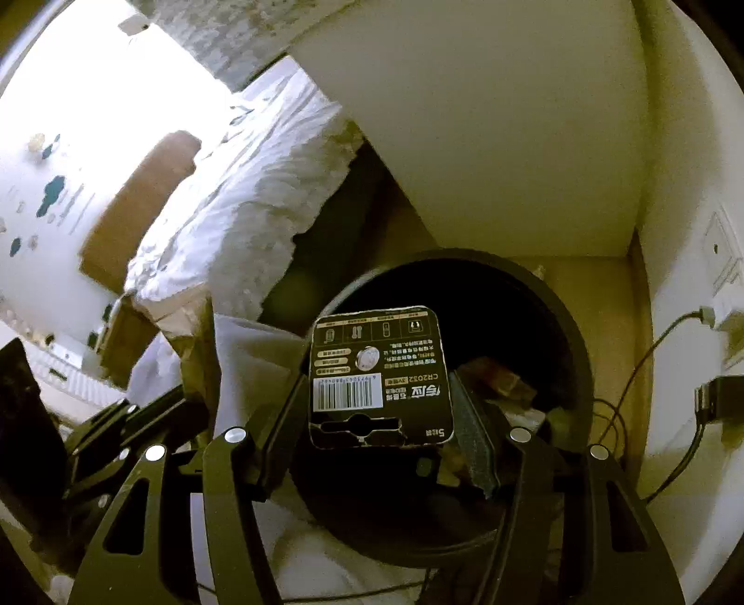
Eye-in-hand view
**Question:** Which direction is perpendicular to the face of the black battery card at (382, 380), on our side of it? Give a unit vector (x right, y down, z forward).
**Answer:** [-0.15, -0.55, -0.82]

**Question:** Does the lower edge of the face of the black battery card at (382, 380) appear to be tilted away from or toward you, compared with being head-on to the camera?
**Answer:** Toward

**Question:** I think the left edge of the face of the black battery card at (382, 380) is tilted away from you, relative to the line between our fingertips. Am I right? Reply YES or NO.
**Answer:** YES

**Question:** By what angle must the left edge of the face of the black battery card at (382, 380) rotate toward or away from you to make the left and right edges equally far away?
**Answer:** Turn it toward me by 7°

